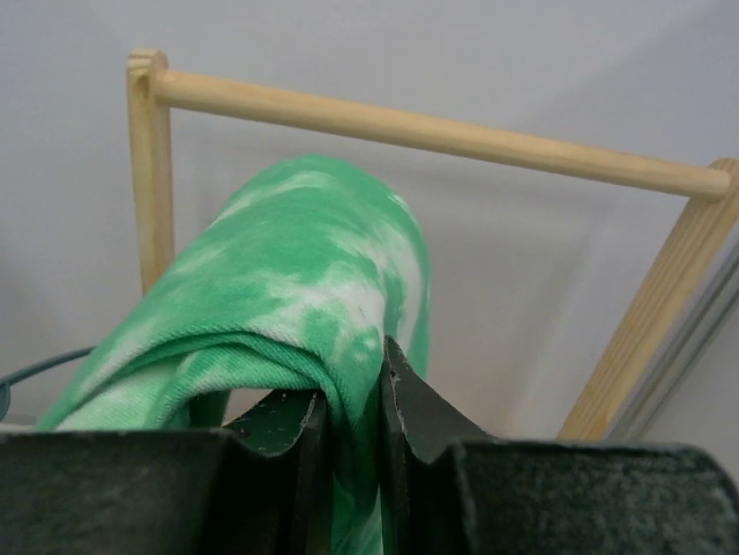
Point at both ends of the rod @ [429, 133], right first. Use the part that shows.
[728, 189] and [152, 84]

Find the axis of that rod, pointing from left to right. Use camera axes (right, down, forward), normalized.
(0.98, 0.13, 0.14)

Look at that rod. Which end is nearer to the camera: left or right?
left

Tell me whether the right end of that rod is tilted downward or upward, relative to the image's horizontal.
down

